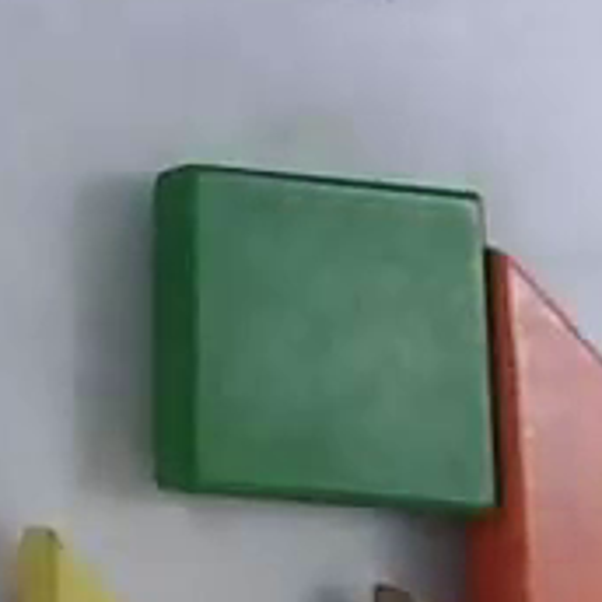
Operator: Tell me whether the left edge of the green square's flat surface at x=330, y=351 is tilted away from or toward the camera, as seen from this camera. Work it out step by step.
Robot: Normal (right, down, forward): [0.50, -0.07, -0.86]
Result: toward
